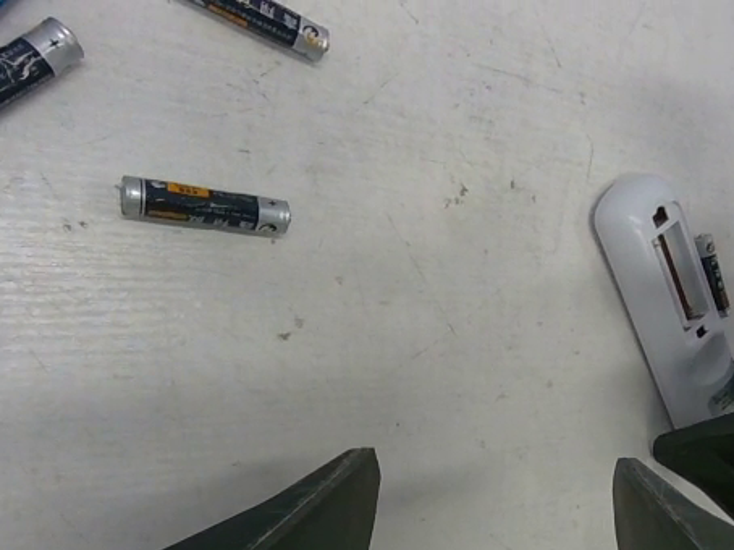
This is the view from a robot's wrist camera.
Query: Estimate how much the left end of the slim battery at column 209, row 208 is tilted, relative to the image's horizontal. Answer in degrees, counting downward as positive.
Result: -9
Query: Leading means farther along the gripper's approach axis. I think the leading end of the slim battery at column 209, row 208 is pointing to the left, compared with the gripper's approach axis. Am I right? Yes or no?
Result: no
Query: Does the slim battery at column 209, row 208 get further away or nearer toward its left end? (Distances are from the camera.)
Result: nearer
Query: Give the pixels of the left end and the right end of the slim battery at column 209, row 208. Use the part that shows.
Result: column 120, row 195 and column 290, row 221
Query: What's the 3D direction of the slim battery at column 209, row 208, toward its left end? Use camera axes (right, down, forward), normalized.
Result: (-0.90, -0.09, -0.42)
